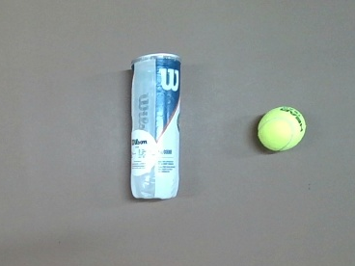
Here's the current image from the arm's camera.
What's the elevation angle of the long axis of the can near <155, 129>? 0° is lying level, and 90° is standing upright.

2 deg

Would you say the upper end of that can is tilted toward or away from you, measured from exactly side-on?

away

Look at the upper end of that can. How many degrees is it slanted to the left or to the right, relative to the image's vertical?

1 deg left

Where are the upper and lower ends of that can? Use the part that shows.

<154, 54> and <156, 199>

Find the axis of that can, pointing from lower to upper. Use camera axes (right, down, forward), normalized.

x=-0.03, y=-0.99, z=0.13

